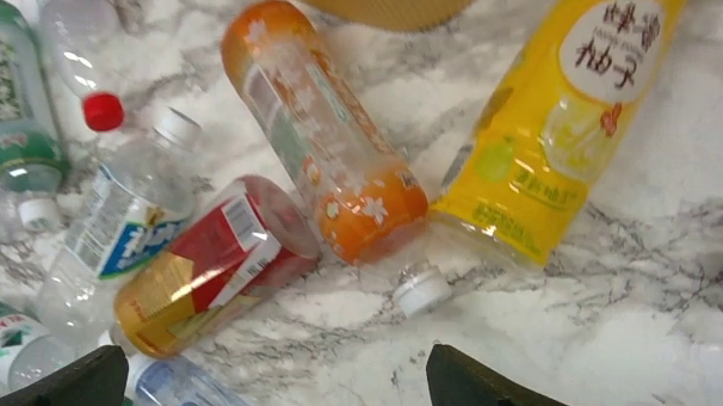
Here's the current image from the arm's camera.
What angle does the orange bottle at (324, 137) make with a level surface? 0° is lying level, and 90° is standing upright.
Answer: 1°.
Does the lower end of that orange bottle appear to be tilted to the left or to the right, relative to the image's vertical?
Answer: Right.
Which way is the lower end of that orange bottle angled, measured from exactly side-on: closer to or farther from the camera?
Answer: Closer.
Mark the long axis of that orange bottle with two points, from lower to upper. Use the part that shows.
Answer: (395, 254) and (246, 8)
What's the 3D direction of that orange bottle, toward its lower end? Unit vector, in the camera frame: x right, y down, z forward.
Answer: (0.49, 0.80, -0.35)
